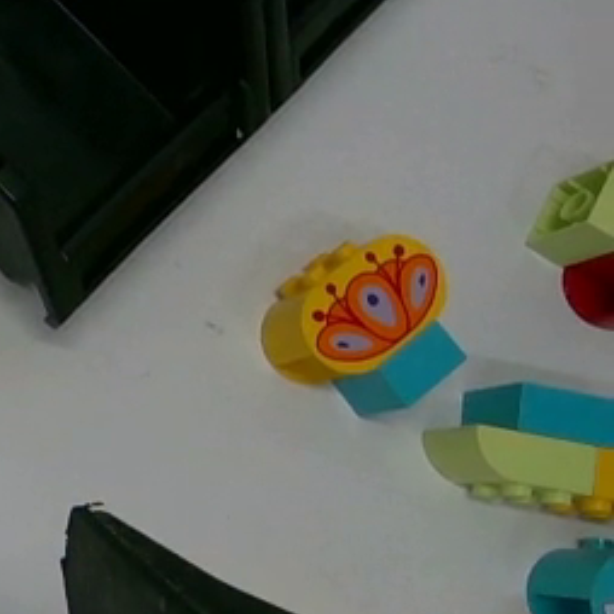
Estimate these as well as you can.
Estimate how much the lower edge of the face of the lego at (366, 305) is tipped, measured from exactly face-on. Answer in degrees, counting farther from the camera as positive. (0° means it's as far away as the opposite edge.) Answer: -14
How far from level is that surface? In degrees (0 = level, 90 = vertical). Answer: 1 degree
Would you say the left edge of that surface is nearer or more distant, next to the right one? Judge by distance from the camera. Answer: nearer
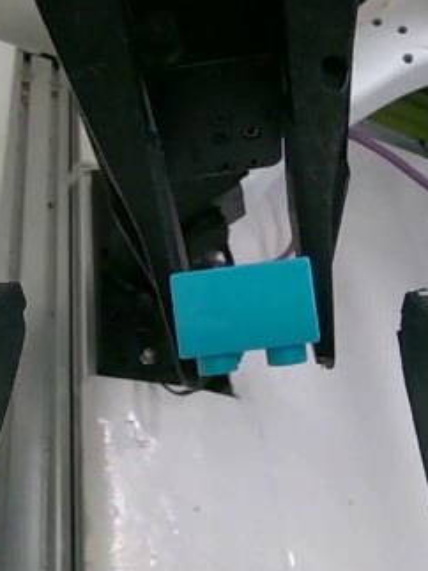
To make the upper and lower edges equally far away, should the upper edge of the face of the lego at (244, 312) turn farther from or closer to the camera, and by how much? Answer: turn it 4 degrees farther from the camera
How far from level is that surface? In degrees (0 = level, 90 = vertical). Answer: 50 degrees
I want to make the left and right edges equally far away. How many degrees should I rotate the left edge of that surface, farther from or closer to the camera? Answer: turn it 2 degrees closer to the camera
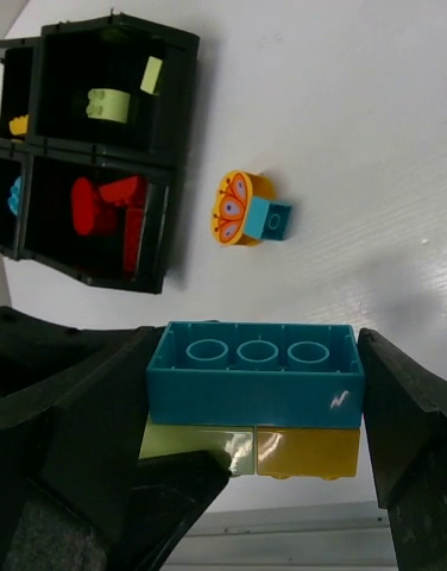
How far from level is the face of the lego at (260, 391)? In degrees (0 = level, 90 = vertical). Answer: 37 degrees
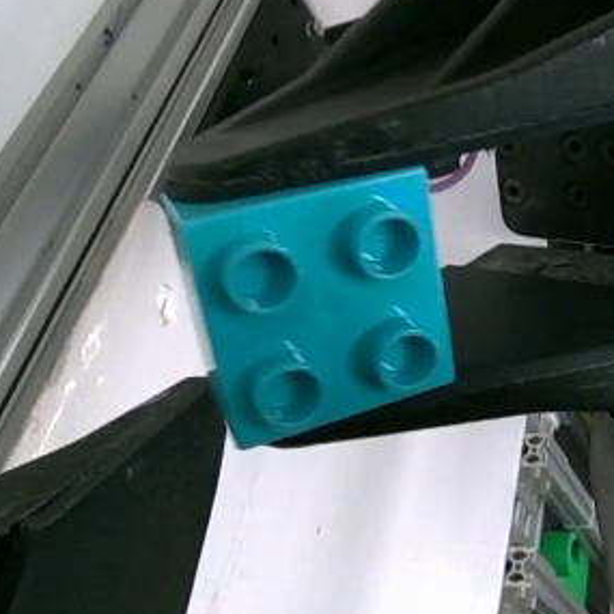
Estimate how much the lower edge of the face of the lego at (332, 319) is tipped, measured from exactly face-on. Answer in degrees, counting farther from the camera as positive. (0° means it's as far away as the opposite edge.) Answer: 21
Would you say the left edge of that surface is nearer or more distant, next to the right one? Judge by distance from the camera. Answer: nearer
